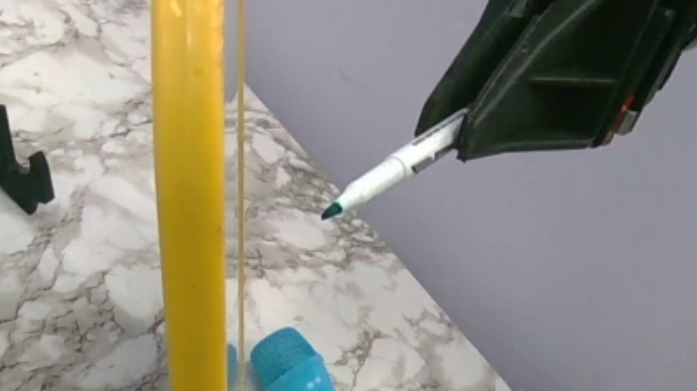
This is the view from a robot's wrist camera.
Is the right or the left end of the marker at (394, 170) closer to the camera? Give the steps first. Ends: left (322, 217); right (471, 119)
Axis, right to left (right, down, forward): (-0.68, 0.42, -0.60)
Result: left
